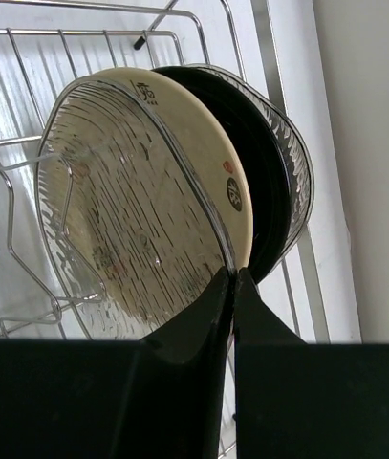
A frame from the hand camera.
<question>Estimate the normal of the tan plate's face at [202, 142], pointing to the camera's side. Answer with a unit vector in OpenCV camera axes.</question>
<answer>x=-0.55, y=0.34, z=-0.76</answer>
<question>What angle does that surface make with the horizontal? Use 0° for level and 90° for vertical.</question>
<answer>70 degrees</answer>
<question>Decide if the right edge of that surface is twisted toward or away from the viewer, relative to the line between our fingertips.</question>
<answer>Toward</answer>
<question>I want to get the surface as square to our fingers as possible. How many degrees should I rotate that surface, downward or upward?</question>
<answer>Turn it 28 degrees down</answer>
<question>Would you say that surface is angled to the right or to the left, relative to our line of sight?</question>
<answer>Left</answer>
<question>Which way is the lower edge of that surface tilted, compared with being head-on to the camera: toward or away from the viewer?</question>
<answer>Away</answer>
